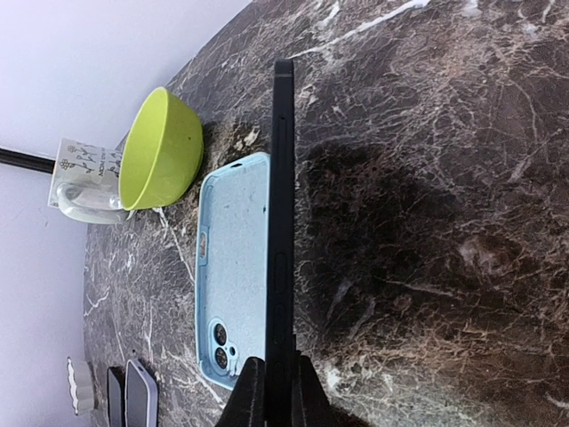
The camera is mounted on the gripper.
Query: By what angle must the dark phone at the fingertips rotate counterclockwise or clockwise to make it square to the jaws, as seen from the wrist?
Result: turn it 1° CCW
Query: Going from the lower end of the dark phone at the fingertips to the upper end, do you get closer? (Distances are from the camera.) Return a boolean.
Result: false
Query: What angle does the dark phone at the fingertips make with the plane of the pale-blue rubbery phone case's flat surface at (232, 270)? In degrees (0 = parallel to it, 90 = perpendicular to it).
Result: 3°
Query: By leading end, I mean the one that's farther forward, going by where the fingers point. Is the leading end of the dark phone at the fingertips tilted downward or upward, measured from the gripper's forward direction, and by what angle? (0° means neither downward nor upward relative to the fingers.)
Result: 48° up
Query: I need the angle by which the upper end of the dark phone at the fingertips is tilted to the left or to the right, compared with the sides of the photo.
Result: 1° right
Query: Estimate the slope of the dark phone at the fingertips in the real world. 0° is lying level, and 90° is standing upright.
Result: 3°
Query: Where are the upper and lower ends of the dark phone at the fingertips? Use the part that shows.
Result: (282, 59) and (278, 426)
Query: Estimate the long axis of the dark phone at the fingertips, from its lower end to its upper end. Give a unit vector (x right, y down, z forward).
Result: [0.01, -0.96, 0.29]
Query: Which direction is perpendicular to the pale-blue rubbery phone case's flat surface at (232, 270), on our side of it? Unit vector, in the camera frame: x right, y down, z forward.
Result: [-0.67, -0.16, -0.72]
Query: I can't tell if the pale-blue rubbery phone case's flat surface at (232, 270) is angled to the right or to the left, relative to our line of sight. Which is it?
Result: left
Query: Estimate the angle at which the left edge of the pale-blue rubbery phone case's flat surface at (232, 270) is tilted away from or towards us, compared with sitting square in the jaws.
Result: 43° away
